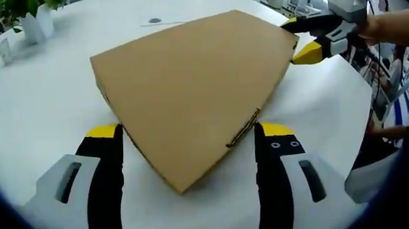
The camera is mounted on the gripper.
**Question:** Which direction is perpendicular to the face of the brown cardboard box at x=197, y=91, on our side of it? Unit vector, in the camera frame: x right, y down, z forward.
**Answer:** (0.11, -0.51, -0.85)

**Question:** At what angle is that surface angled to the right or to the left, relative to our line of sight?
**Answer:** 5 degrees to the right.

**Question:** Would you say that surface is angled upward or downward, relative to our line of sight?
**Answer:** Upward.

